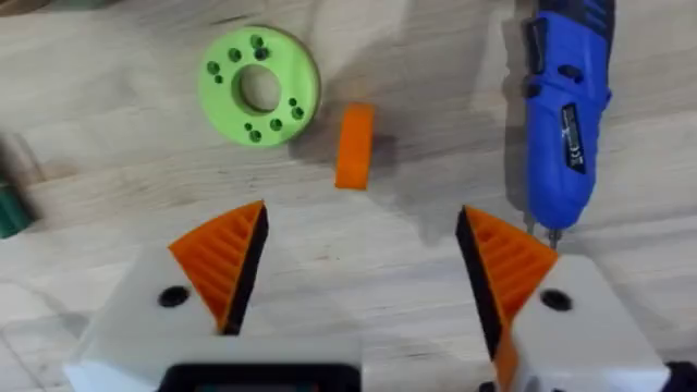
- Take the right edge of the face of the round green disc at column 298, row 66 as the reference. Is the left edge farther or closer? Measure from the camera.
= Farther.
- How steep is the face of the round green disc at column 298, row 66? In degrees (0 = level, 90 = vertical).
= 1°.
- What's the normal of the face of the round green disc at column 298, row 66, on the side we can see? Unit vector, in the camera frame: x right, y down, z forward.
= [-0.08, 0.36, -0.93]
